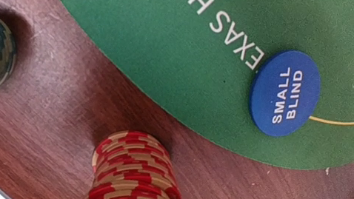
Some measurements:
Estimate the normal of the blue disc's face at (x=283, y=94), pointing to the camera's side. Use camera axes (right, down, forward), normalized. [0.20, 0.34, -0.92]
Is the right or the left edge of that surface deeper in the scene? the right edge
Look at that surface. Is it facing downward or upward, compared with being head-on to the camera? downward
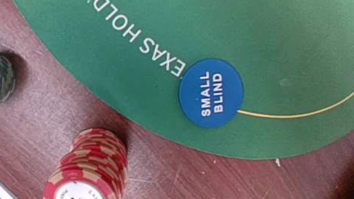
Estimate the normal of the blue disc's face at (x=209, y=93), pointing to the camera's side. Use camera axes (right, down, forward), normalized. [0.21, 0.15, -0.96]
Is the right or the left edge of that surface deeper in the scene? the right edge
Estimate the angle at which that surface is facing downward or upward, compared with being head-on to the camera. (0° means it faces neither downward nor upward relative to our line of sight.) 8° downward
